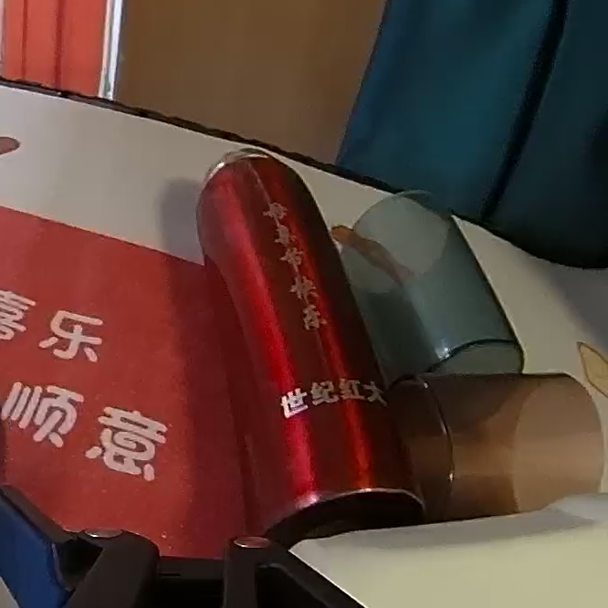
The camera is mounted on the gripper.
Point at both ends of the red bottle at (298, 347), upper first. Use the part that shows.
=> (233, 152) and (338, 548)
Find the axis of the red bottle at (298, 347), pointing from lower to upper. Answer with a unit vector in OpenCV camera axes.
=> (-0.23, -0.68, 0.70)
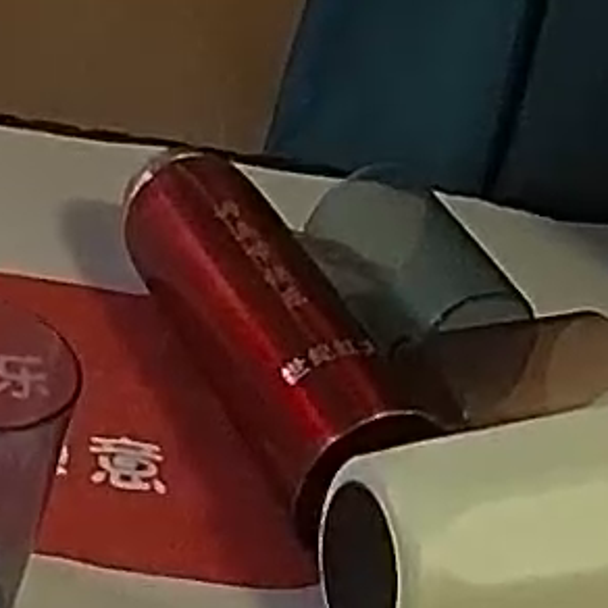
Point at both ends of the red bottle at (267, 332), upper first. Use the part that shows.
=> (154, 163) and (373, 505)
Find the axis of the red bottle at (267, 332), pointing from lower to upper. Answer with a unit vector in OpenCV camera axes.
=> (-0.40, -0.55, 0.73)
